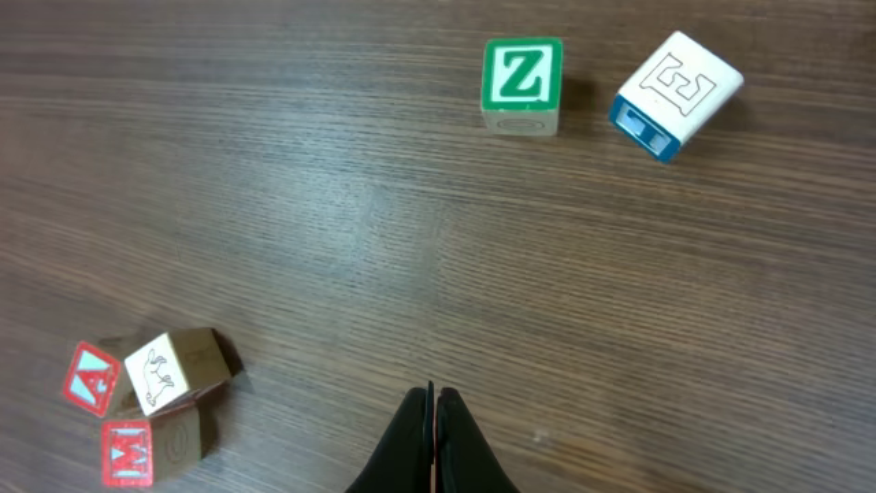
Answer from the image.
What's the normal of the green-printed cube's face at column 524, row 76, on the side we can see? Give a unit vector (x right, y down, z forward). (-0.24, -0.07, -0.97)
